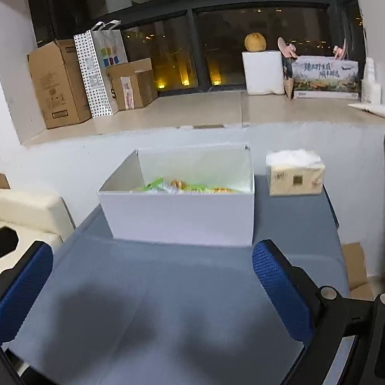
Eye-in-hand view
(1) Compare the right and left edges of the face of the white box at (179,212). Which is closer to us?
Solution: right
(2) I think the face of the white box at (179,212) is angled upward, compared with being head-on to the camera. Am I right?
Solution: no
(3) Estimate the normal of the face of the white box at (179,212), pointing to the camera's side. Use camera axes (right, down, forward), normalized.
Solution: (-0.17, 0.56, -0.81)
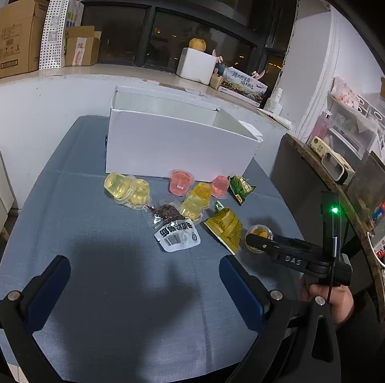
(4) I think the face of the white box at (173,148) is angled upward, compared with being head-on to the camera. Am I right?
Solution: no
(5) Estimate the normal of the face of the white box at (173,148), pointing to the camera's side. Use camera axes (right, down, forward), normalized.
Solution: (0.27, 0.70, -0.66)
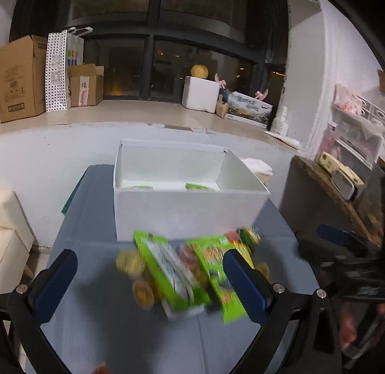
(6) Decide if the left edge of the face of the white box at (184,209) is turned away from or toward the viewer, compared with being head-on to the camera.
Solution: toward
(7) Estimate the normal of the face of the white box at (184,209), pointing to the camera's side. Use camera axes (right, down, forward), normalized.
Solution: (0.28, 0.59, -0.76)
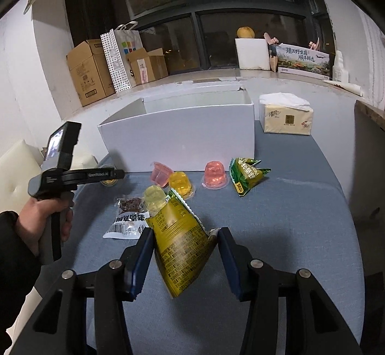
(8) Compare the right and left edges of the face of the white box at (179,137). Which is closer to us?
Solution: right
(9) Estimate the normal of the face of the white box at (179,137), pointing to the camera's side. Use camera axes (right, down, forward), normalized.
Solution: (-0.20, 0.65, -0.73)
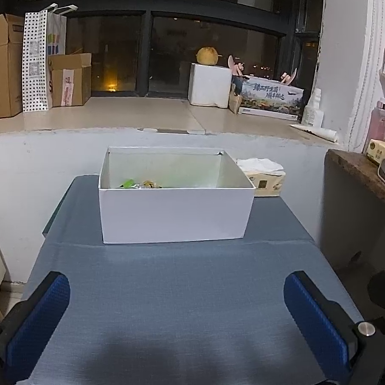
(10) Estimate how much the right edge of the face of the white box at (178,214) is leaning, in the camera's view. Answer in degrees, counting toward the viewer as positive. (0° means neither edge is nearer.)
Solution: -12
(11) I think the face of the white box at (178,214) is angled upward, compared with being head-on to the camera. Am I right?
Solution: no
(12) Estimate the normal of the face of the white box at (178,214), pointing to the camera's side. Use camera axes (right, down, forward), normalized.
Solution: (0.21, 0.52, -0.83)
